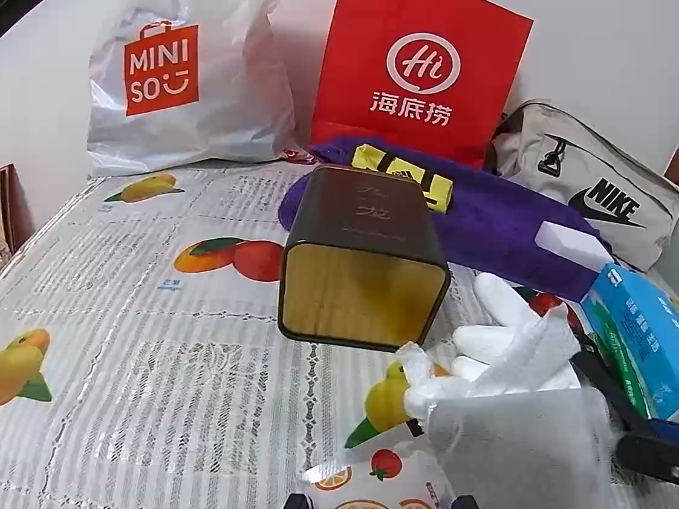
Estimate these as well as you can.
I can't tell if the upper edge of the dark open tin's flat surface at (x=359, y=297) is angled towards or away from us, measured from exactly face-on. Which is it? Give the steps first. Normal (right, down, forward): (-0.05, 0.52, -0.85)
Result: Towards us
